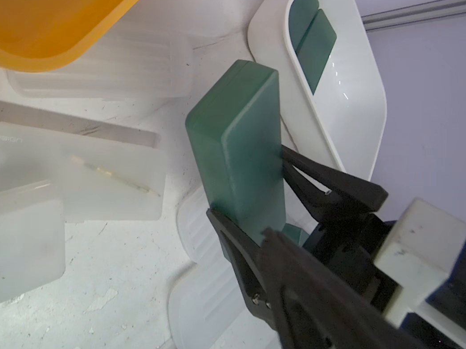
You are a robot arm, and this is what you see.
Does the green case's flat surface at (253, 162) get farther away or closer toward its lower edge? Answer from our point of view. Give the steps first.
Normal (right, down, forward): [0.78, 0.44, -0.44]
Result: farther away
